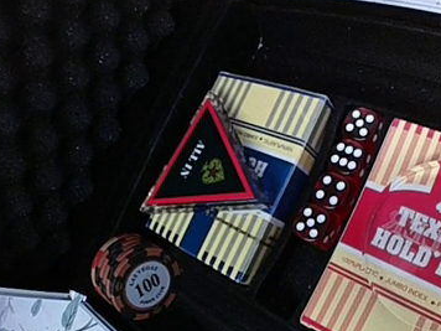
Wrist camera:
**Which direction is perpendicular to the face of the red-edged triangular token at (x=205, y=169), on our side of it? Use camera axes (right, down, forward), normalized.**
[-0.53, -0.34, -0.77]

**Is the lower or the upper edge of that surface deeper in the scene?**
The upper edge.

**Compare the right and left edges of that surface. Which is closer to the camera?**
The right edge.

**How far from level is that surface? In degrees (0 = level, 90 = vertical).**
1°.

